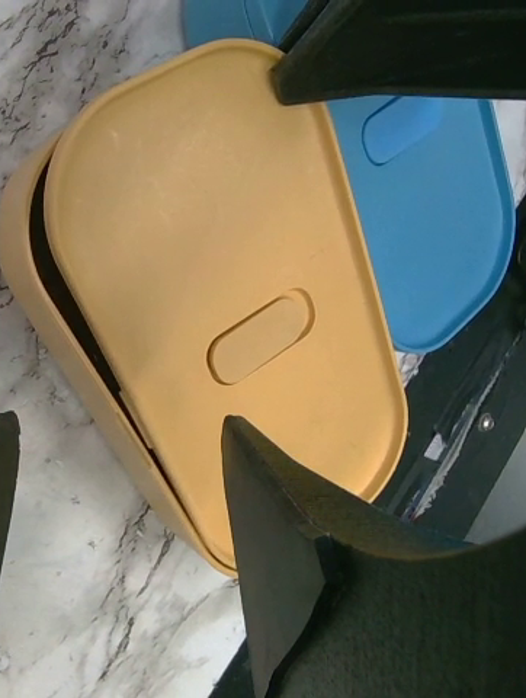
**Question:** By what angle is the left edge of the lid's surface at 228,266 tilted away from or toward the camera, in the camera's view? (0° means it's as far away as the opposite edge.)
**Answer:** Toward the camera by 33°

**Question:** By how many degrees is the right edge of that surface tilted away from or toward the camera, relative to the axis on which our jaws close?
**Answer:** Away from the camera by 25°

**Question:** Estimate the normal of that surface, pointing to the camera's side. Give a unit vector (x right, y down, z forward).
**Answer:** [0.59, 0.21, -0.78]

